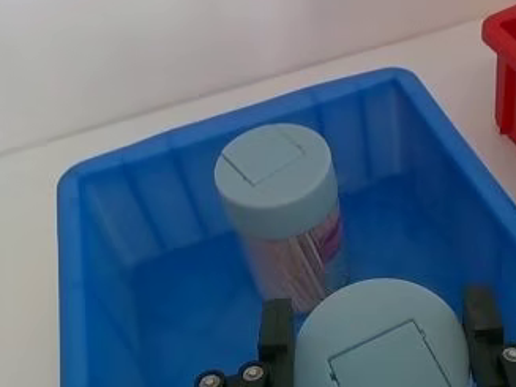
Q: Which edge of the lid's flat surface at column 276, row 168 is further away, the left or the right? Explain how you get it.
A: Normal (right, down, forward): [-0.18, -0.64, -0.75]
Result: The left edge.
